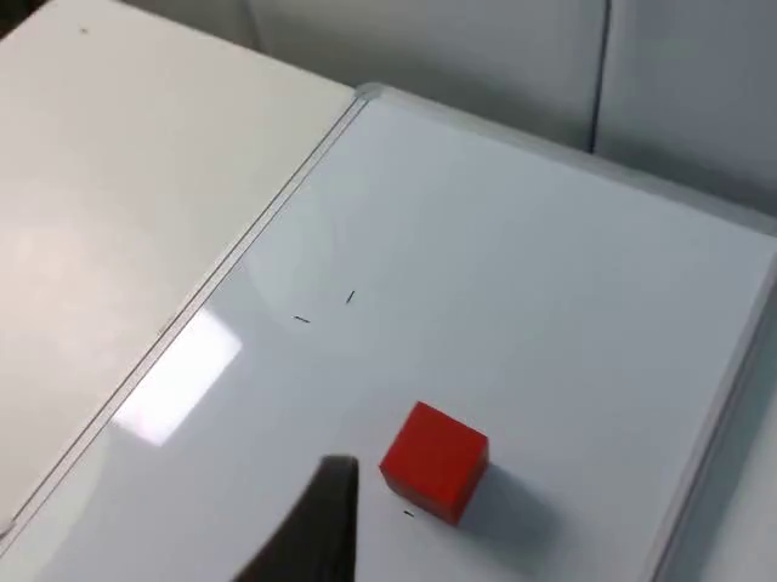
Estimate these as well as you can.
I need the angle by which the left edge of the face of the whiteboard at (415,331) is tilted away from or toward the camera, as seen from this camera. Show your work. Normal (right, down, forward): x=-0.15, y=-0.52, z=-0.84
Result: Away from the camera by 8 degrees
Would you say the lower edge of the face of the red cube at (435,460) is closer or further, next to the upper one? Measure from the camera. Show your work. Normal (right, down, forward): x=-0.15, y=-0.52, z=-0.84
Result: Closer
